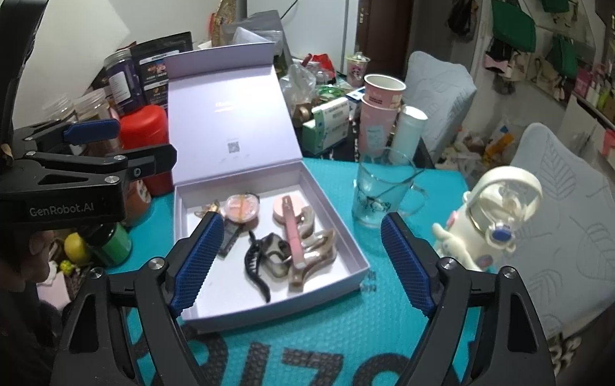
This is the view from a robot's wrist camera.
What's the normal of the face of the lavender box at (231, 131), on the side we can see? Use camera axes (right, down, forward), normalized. x=0.25, y=-0.22, z=-0.94
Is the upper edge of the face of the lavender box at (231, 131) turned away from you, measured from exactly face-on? yes
